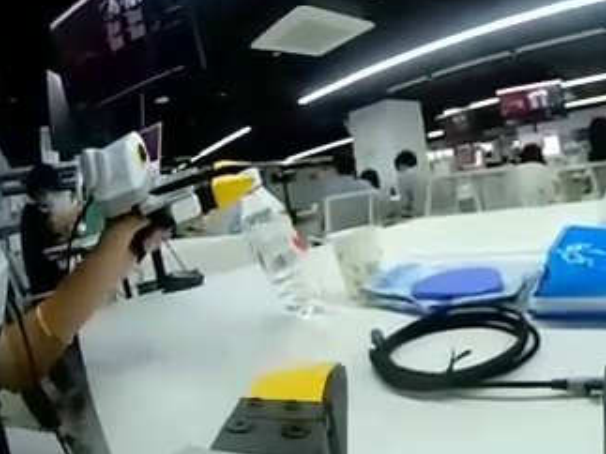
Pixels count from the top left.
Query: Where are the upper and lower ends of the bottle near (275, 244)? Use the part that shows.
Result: (241, 173) and (313, 313)
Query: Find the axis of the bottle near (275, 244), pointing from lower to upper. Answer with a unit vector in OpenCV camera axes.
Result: (-0.45, -0.89, -0.08)
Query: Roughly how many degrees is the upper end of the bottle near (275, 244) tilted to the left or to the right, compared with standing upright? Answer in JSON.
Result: {"direction": "left", "degrees": 17}
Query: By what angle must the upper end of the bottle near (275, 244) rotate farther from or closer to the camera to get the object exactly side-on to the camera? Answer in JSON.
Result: {"turn": "farther", "degrees": 5}
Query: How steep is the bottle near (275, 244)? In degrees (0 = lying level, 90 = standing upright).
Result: 73°
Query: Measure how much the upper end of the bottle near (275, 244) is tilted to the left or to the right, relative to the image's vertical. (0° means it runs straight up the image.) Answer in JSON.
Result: {"direction": "left", "degrees": 27}
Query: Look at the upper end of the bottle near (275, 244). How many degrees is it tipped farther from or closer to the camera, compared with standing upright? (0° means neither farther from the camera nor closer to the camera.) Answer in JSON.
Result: {"direction": "none", "degrees": 0}
